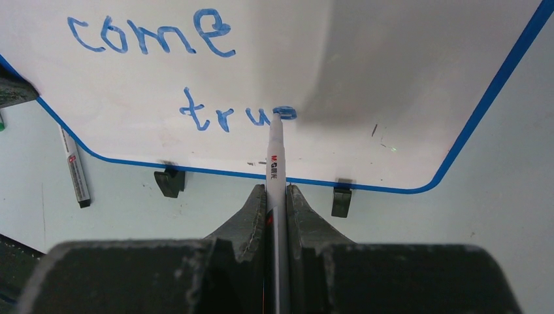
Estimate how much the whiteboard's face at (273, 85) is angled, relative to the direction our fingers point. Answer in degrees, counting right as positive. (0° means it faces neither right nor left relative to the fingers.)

-10

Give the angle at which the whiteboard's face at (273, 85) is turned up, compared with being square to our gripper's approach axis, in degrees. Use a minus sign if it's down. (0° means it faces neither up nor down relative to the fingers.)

-2

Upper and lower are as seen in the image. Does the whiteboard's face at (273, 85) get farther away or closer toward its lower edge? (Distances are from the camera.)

farther away

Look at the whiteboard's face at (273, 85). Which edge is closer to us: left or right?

the right edge

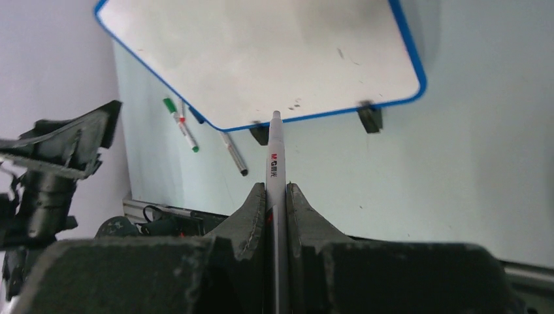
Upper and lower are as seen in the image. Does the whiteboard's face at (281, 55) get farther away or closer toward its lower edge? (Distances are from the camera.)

farther away

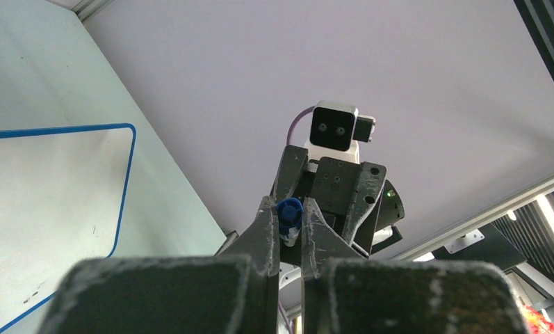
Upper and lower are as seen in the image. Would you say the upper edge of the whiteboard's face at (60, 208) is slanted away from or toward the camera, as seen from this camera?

toward the camera

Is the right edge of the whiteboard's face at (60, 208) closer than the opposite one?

no

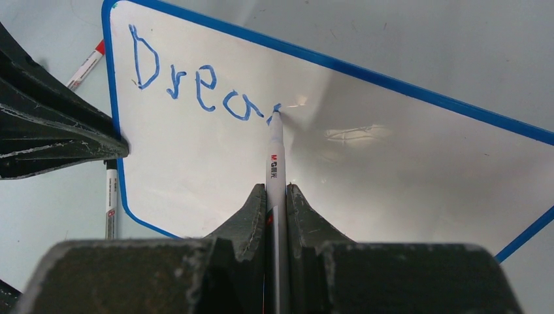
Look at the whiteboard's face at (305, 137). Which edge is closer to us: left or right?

the right edge

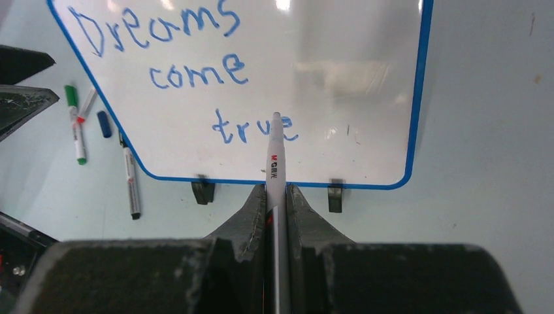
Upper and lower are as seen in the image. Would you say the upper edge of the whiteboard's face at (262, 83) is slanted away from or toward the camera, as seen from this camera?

toward the camera

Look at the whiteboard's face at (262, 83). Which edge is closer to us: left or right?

the right edge

